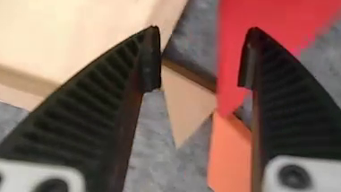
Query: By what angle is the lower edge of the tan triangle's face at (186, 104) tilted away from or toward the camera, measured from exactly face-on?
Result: away by 44 degrees
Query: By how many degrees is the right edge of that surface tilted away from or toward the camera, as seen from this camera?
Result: toward by 2 degrees
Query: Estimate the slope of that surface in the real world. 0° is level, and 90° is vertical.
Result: 1 degree
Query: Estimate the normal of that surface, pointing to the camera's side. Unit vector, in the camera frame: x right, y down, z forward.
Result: (-0.05, 0.68, -0.73)
